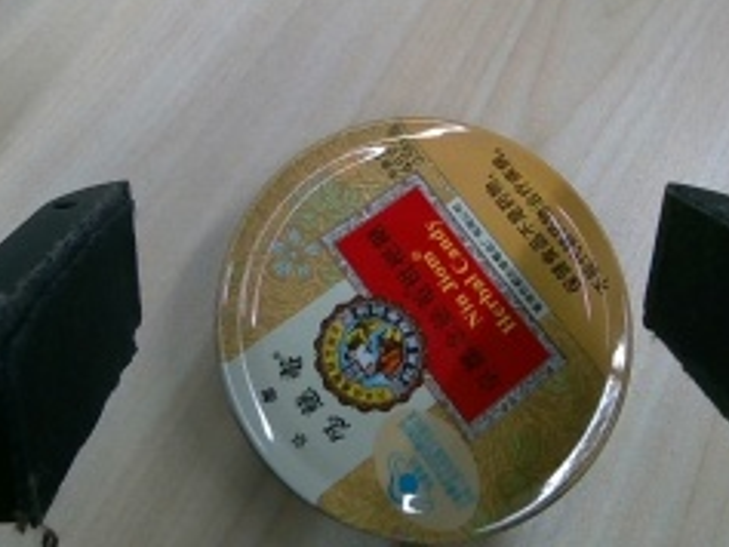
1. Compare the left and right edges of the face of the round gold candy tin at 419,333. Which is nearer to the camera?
Left.
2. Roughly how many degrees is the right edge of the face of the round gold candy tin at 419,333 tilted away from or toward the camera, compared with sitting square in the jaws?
3° away.
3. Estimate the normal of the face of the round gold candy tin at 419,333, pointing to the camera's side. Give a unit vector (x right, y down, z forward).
[0.09, -0.15, -0.98]
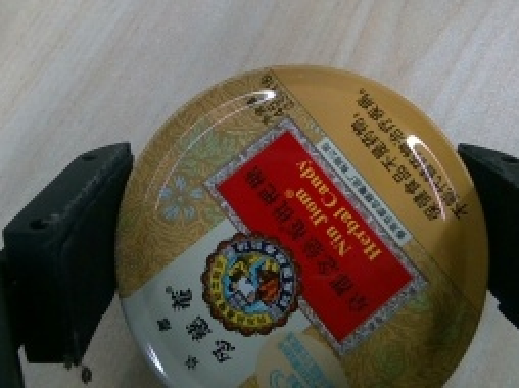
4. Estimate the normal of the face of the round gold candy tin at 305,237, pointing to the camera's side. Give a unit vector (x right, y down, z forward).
[-0.01, -0.01, -1.00]
